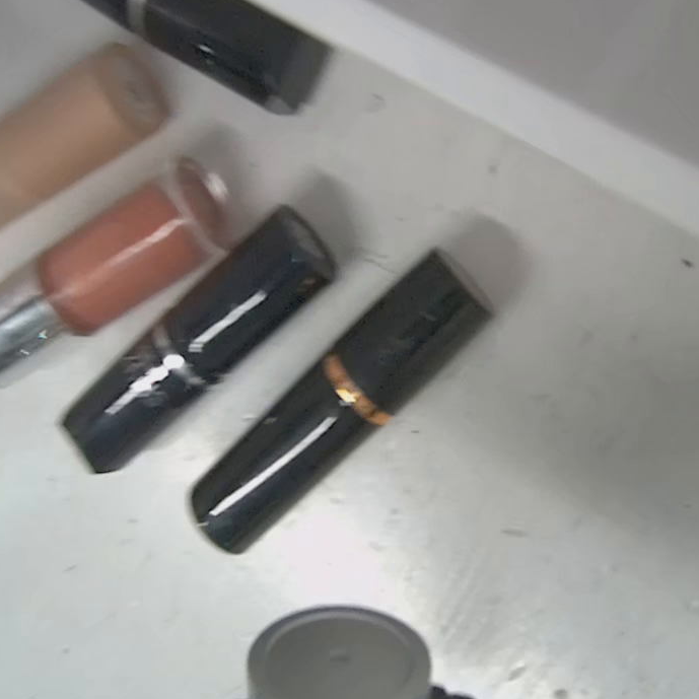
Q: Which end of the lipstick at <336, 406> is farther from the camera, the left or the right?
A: left
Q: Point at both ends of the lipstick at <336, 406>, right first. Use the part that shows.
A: <468, 280> and <204, 533>
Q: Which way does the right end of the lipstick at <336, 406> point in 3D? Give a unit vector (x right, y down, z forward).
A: (0.71, -0.65, -0.27)
